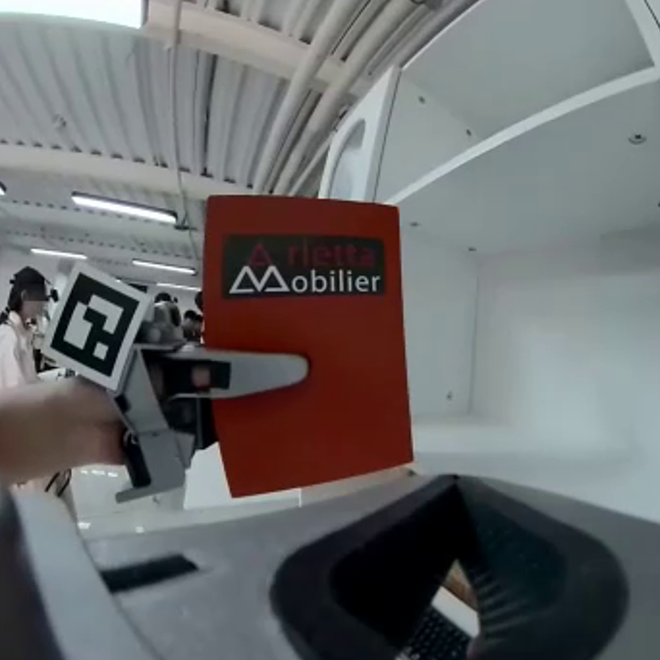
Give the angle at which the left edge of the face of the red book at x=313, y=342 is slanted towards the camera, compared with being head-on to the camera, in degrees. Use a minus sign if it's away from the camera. 2
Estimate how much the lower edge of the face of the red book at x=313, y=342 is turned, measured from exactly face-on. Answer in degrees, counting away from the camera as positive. 0
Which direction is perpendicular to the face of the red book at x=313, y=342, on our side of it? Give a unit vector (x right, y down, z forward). [0.09, -0.03, -1.00]
